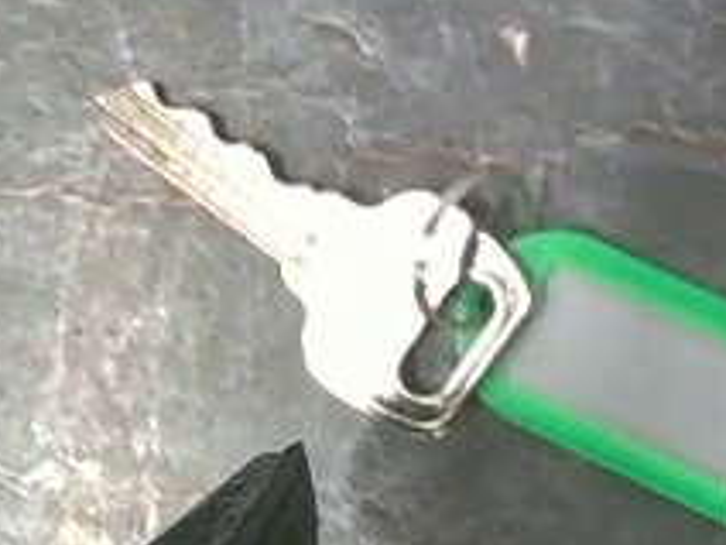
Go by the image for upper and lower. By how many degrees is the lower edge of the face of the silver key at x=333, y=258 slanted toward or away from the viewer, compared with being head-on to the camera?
0°
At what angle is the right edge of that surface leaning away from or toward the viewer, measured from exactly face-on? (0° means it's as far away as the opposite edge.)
toward by 14°
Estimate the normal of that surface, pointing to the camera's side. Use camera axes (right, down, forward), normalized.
(-0.22, 0.00, -0.98)
